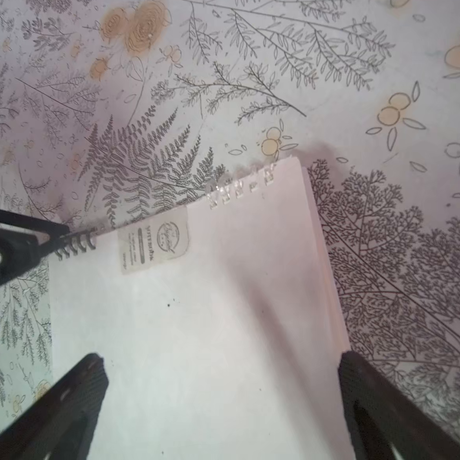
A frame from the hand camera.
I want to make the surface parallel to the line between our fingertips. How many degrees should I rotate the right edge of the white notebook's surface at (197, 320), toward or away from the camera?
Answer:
Turn it away from the camera by 27 degrees
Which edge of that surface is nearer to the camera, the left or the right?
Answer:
Right
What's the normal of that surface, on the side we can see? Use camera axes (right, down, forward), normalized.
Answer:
(-0.42, -0.16, -0.89)
